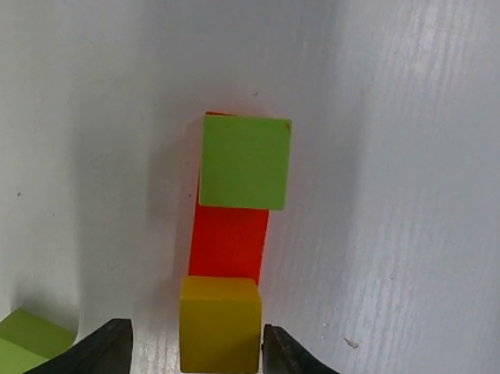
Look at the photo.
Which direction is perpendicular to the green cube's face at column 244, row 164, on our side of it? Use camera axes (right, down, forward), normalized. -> x=0.07, y=0.10, z=-0.99
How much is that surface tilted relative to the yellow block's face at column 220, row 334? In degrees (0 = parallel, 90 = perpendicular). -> 4°
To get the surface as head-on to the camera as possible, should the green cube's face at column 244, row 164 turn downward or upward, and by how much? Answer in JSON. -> {"turn": "up", "degrees": 3}
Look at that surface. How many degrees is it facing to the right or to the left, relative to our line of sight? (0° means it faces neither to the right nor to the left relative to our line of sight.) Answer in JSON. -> {"direction": "right", "degrees": 3}
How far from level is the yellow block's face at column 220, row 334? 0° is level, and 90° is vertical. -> 2°
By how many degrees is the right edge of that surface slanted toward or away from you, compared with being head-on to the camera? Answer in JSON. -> {"direction": "away", "degrees": 4}
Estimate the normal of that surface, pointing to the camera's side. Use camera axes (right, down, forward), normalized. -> x=0.12, y=0.06, z=-0.99
